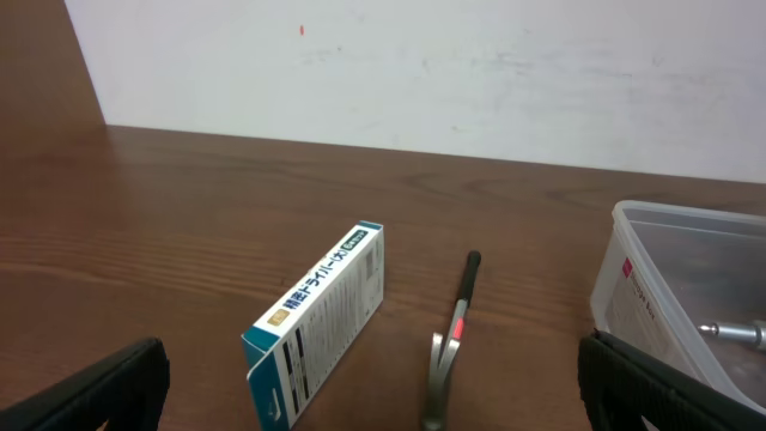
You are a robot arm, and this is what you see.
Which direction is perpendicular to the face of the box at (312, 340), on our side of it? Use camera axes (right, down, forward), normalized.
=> [0.90, 0.23, -0.38]
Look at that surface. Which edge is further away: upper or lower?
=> lower
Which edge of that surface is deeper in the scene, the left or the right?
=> right
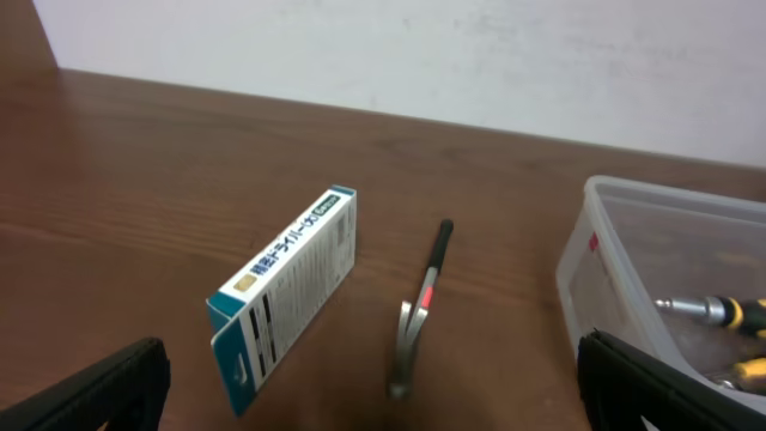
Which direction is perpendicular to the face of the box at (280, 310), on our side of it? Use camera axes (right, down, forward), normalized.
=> [0.91, 0.29, -0.30]
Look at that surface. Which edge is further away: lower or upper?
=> lower
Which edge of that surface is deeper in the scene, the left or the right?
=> right
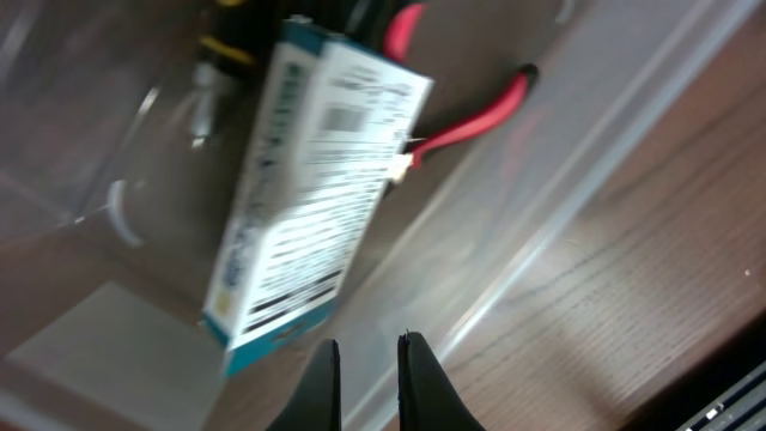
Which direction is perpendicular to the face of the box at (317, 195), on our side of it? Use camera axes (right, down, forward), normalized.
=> [0.78, 0.50, -0.38]
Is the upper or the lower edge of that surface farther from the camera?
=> lower
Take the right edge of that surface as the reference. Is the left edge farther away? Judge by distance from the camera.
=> no
